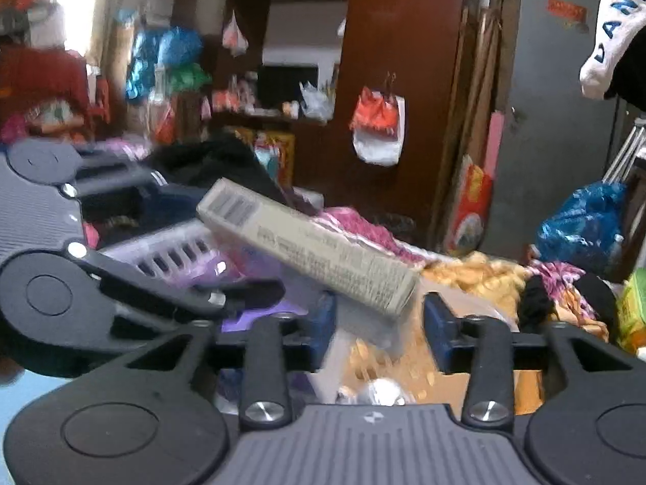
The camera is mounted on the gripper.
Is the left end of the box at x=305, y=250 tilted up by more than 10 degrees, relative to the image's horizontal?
Yes.

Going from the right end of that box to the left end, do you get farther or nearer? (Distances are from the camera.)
Farther.

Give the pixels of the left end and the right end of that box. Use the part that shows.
x=201, y=198 and x=411, y=297

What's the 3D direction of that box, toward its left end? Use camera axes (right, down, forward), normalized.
[-0.79, -0.35, 0.51]

